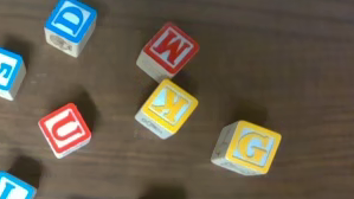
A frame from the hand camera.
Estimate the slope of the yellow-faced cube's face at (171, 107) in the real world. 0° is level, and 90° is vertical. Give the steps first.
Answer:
Normal (right, down, forward): (0.24, -0.22, -0.95)
Up: (0.25, -0.23, -0.94)
Result: 1 degree
